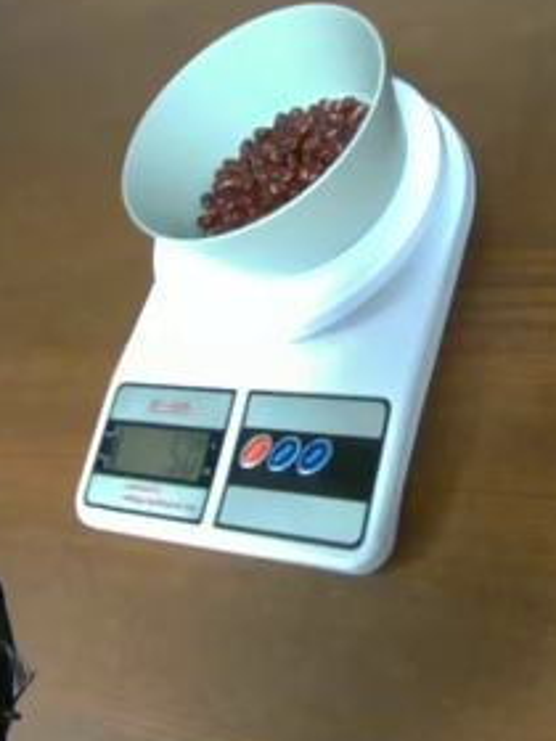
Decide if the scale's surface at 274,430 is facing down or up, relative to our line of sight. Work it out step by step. Normal (right, down, forward): (-0.56, -0.34, -0.75)
Result: up
